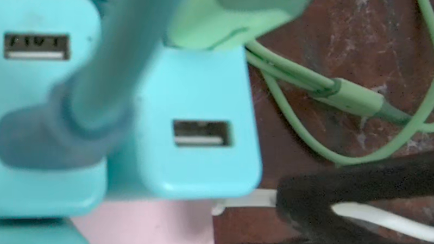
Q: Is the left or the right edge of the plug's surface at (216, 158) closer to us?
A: left
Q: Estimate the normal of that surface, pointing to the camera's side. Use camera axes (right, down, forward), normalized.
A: [0.60, -0.18, -0.78]
